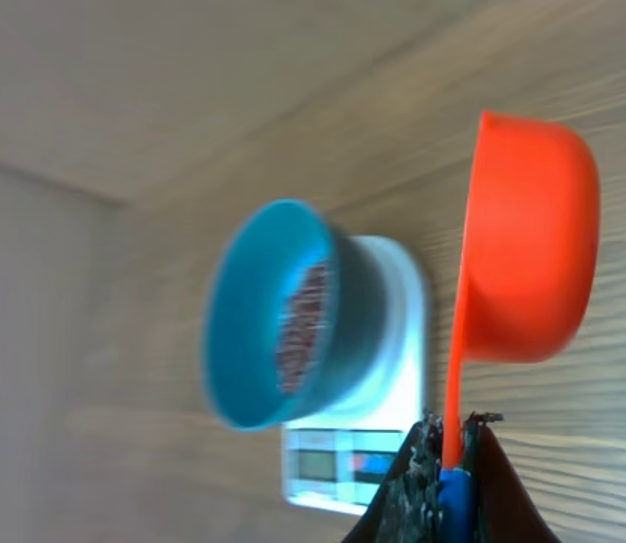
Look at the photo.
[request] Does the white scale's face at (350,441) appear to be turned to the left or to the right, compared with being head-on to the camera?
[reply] To the left
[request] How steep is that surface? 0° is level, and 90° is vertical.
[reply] 6 degrees
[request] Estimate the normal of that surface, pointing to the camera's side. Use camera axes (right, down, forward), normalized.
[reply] (-0.81, -0.13, -0.58)
